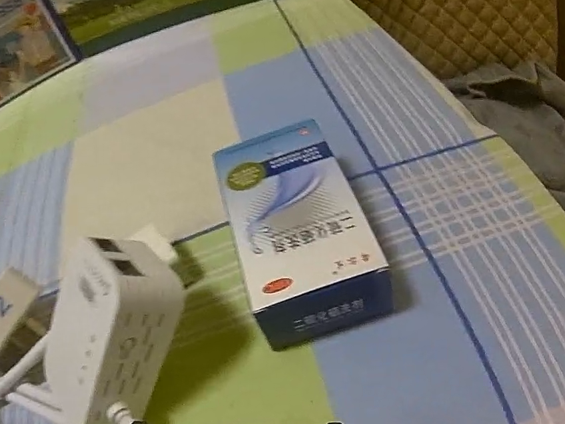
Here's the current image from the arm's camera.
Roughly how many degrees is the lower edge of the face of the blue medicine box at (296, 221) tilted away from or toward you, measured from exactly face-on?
toward me by 41 degrees
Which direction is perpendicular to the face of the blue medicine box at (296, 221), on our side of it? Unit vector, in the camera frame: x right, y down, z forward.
x=-0.23, y=-0.65, z=-0.72
